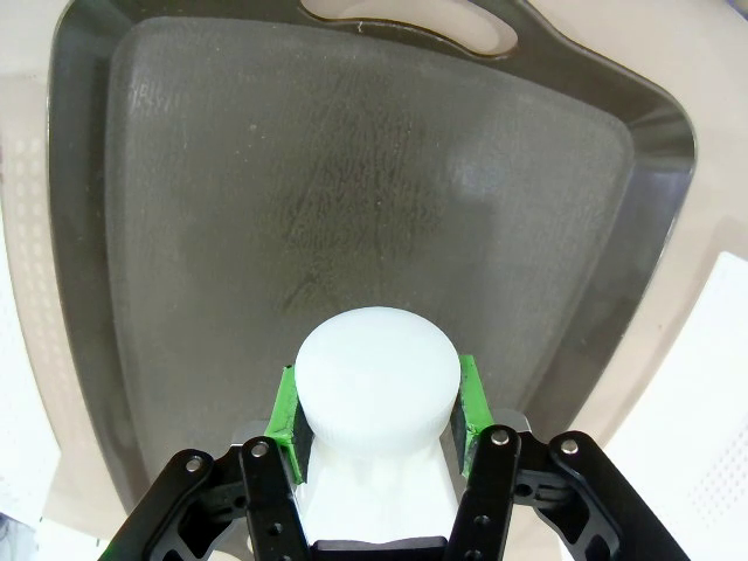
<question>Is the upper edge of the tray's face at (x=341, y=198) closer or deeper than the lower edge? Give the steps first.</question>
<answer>Normal (right, down, forward): (0.05, 0.47, -0.88)
Result: closer</answer>
